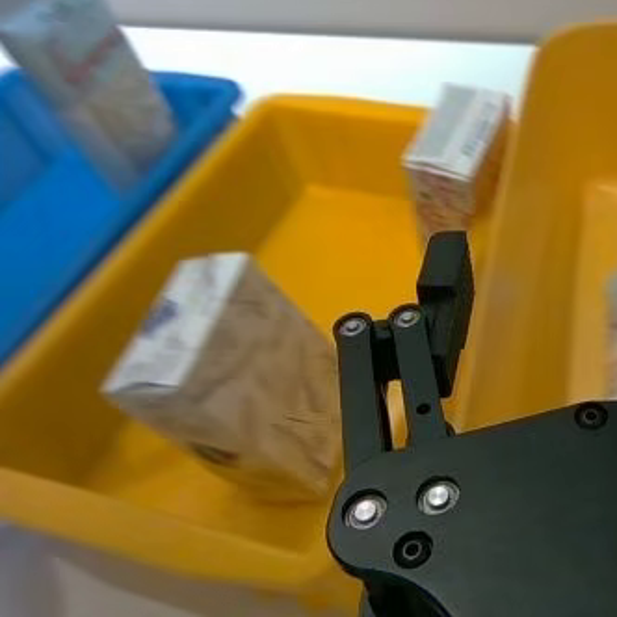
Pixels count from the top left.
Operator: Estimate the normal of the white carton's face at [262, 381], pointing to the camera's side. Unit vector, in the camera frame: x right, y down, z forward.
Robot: x=0.80, y=-0.05, z=-0.60
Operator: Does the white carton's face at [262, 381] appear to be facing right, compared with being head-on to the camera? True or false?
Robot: true
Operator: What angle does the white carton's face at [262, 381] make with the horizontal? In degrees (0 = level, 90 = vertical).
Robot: 77°
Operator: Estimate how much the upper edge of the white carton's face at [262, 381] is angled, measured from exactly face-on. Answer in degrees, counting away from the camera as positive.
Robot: 0
